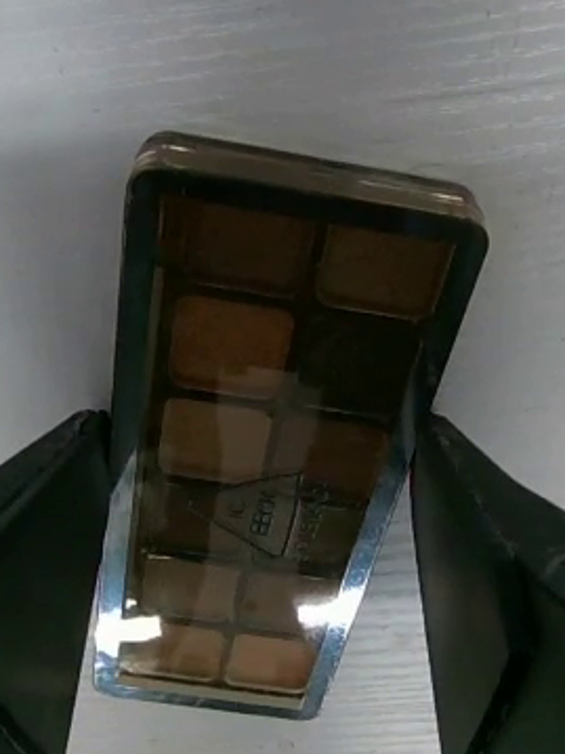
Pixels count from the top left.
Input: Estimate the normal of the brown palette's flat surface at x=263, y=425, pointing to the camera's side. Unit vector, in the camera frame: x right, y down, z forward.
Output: (-0.04, 0.58, -0.81)
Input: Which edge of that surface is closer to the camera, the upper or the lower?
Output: Upper
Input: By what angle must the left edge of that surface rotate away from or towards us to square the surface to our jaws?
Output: Turn it 1° towards us
